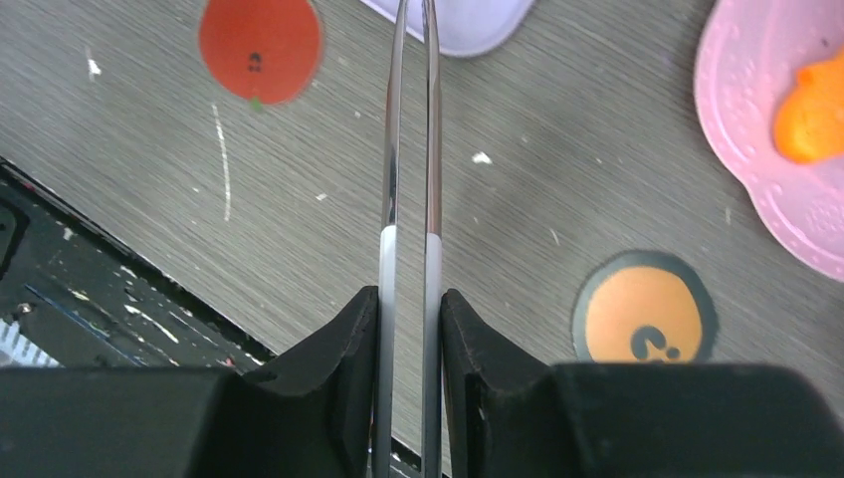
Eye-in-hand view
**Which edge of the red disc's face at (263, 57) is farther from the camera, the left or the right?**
left

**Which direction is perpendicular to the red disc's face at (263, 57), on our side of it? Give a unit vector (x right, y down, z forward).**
(-0.17, 0.13, -0.98)

